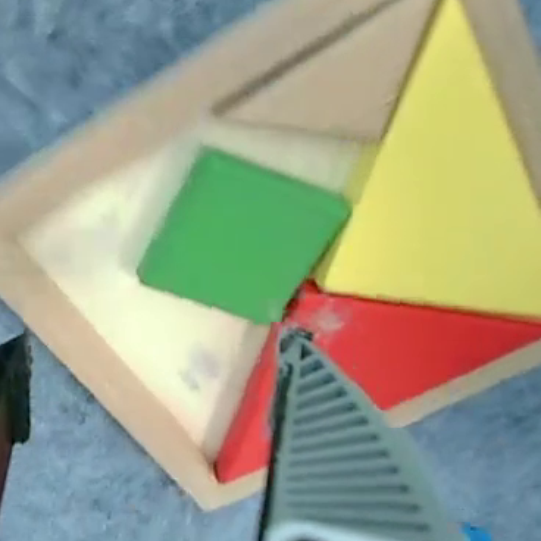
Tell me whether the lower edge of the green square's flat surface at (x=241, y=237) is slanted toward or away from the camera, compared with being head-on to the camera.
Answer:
away
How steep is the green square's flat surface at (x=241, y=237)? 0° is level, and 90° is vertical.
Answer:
3 degrees
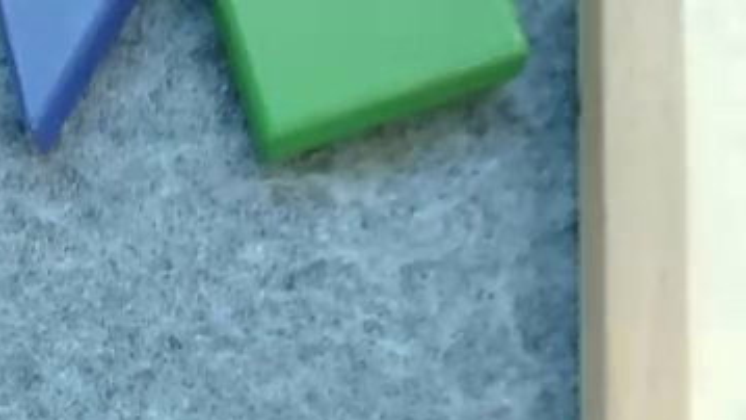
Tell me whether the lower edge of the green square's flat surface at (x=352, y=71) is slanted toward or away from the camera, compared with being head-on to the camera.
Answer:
toward
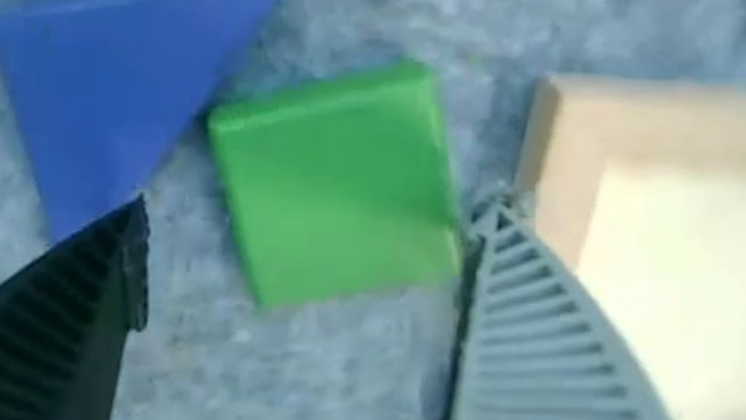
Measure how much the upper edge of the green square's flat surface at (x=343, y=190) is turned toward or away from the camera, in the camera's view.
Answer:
toward by 25 degrees
